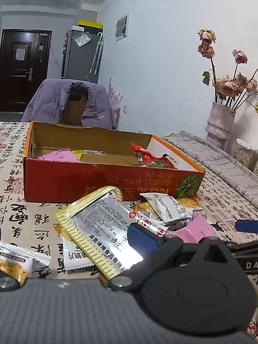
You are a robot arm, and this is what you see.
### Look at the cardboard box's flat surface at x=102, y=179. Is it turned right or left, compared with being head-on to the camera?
Right.

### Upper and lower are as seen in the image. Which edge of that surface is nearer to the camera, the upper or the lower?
The upper edge.

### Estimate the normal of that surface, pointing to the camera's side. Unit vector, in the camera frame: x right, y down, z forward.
[0.37, 0.51, -0.78]

